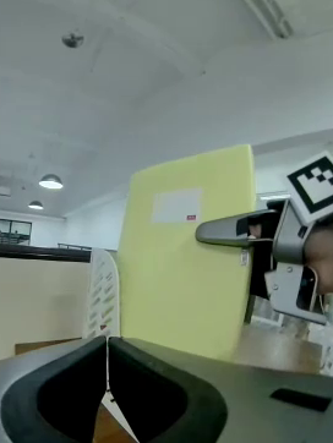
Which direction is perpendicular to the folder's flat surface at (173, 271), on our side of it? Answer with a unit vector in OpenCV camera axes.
(-0.51, -0.36, -0.78)
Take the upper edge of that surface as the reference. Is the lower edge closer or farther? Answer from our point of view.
Closer.
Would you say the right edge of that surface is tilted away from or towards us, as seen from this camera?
Towards us.
